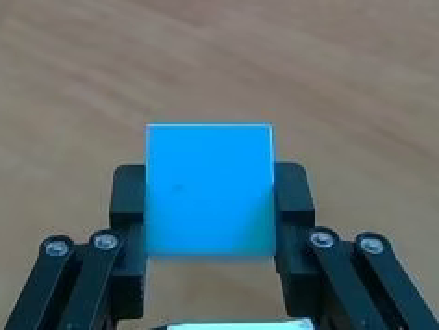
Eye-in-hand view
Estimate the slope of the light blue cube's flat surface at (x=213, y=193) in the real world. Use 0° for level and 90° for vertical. 11 degrees.
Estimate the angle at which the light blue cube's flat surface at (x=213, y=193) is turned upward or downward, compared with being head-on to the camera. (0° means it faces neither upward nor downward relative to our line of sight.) Up by 6 degrees.
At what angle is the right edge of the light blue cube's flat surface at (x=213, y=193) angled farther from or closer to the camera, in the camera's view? Farther by 1 degree.
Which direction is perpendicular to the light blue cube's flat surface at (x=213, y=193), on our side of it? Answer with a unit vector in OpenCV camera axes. [0.03, -0.13, -0.99]
